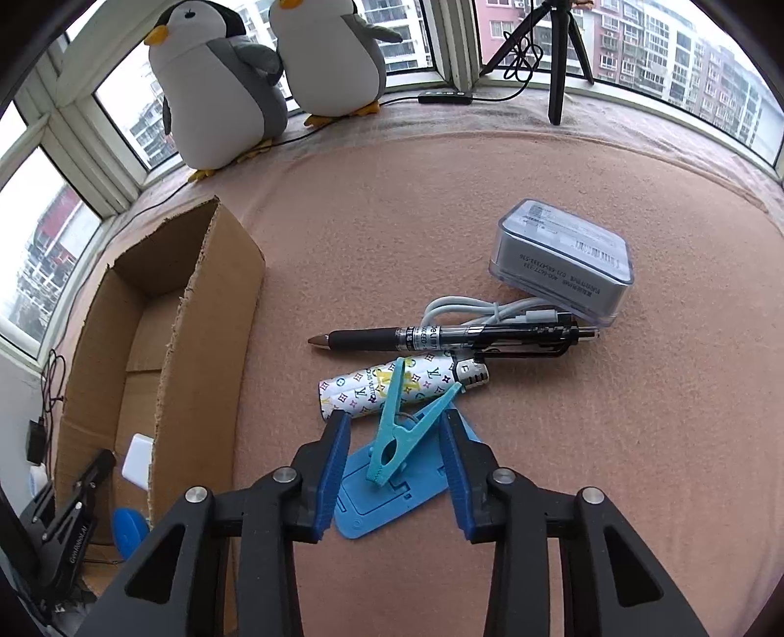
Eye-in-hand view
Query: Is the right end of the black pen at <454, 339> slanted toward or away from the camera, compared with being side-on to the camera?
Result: Toward the camera
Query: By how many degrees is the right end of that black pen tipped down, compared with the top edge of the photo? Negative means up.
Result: 0
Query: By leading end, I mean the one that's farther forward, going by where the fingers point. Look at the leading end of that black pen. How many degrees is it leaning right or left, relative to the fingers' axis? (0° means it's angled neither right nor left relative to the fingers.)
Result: Left by 71 degrees
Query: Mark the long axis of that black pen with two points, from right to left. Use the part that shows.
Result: <599, 340> and <308, 339>
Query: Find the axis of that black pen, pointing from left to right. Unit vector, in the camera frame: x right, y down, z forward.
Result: x=0.94, y=-0.02, z=-0.34
